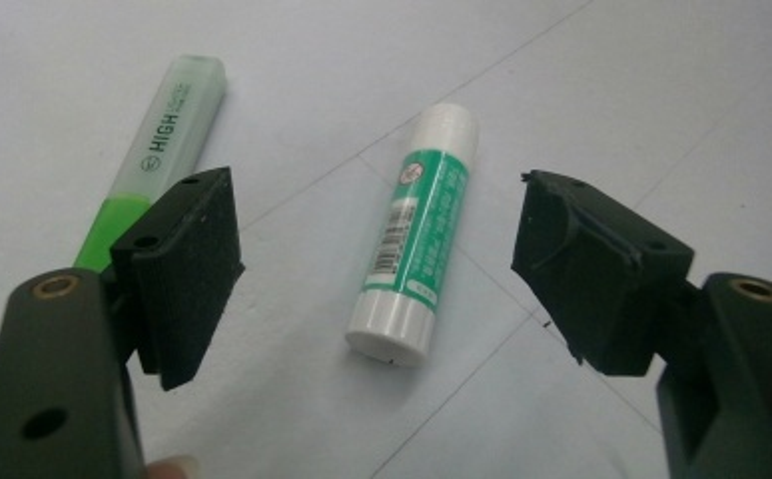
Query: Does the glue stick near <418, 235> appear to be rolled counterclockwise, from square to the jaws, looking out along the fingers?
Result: no
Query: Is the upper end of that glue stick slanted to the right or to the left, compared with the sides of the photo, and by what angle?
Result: 16° to the right
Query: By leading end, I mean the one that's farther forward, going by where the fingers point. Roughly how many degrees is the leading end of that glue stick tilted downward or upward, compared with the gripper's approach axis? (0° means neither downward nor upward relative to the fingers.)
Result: 44° upward
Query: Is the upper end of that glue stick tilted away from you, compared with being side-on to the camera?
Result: yes
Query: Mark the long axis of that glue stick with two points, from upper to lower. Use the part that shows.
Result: <454, 104> and <382, 361>
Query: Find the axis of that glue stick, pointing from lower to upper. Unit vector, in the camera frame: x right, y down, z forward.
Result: [0.27, -0.83, 0.48]
